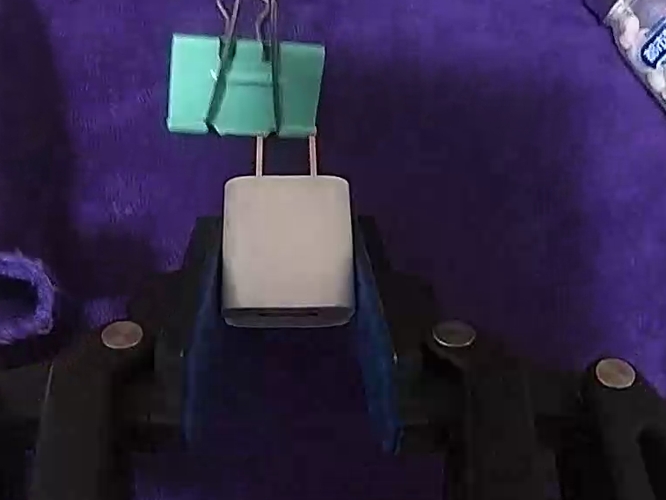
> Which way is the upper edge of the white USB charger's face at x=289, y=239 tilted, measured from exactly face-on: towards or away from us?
away
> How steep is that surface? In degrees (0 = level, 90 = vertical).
6 deg
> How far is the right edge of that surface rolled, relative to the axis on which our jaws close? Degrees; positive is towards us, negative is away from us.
-2
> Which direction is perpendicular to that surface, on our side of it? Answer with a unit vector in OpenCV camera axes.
[0.13, -0.33, -0.93]
